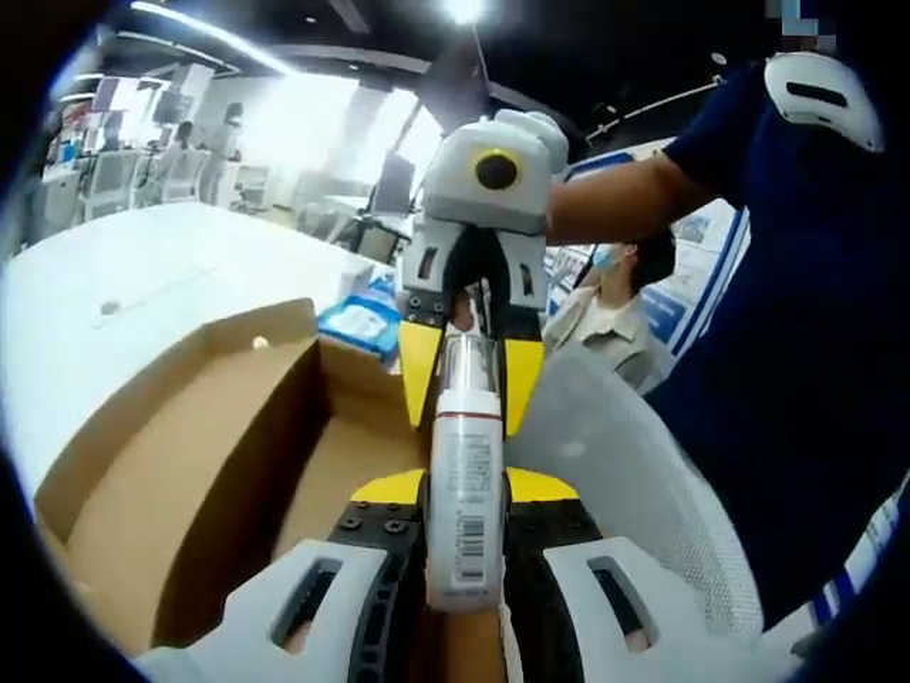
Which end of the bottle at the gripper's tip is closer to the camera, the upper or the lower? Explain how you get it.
Ends: upper column 472, row 326; lower column 462, row 613
Axis, lower to upper (right, down, forward): [0.06, -0.79, 0.61]
Result: the lower end
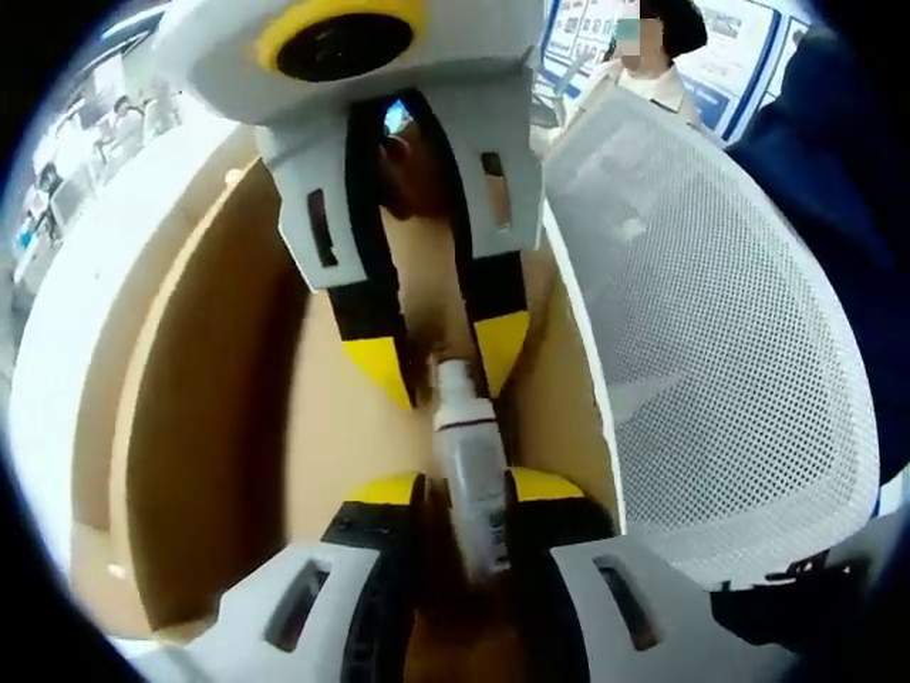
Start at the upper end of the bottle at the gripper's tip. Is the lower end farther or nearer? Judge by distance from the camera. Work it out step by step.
Ends: lower column 489, row 581; upper column 455, row 359
Axis, upper to lower (right, down, forward): [0.12, 0.79, -0.60]
Result: nearer
